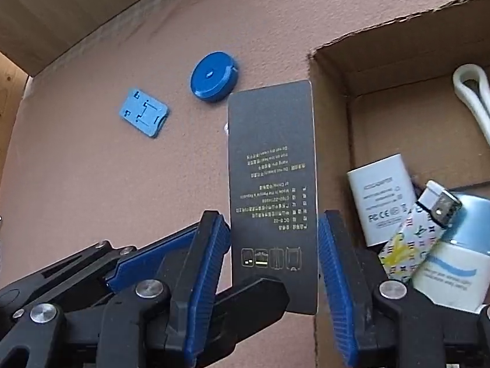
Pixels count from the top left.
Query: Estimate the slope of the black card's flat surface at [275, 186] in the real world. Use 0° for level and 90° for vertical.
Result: 12°
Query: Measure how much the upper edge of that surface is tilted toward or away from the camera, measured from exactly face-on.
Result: away by 2°
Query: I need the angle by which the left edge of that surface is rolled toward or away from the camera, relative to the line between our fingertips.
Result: away by 27°
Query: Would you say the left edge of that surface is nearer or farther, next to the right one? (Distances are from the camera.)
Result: farther
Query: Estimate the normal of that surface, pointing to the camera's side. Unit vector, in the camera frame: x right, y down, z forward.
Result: (-0.51, -0.03, -0.86)
